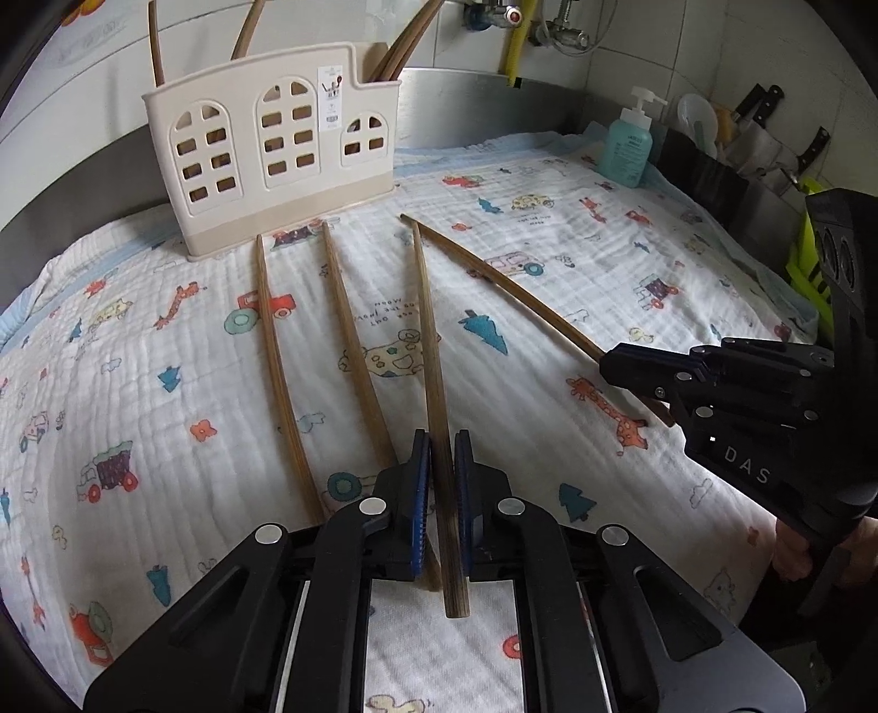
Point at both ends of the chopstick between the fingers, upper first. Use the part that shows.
(418, 222) and (459, 617)

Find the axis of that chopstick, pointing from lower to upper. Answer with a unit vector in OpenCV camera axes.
[-0.09, -0.78, 0.62]

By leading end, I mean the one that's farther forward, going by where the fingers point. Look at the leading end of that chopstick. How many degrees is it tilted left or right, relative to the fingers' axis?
left by 7°

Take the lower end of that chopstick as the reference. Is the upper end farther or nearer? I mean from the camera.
farther

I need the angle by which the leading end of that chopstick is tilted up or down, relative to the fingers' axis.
up by 35°

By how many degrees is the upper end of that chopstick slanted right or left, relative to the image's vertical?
left by 6°

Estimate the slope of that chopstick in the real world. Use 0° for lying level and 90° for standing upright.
1°

